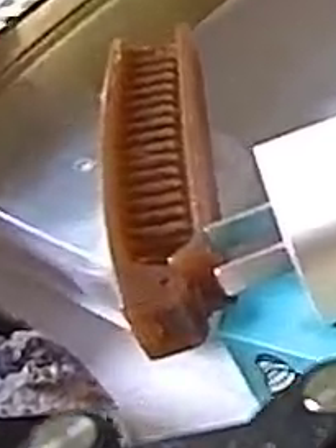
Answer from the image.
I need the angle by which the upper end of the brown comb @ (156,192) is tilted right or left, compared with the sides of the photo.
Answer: 4 degrees left.
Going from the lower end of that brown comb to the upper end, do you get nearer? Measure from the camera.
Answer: Nope.
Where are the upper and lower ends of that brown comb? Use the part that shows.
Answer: (151,27) and (173,356)
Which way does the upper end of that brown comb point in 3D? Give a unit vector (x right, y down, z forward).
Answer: x=-0.04, y=-0.65, z=0.76
